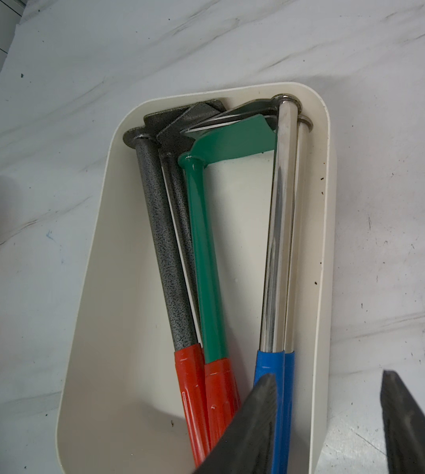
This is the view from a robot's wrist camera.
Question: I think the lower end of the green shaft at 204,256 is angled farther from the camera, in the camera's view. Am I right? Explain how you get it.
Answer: Ends: lower 218,360; upper 190,153
Axis, upper to lower (right, down, forward): x=0.13, y=0.92, z=-0.37
Result: no

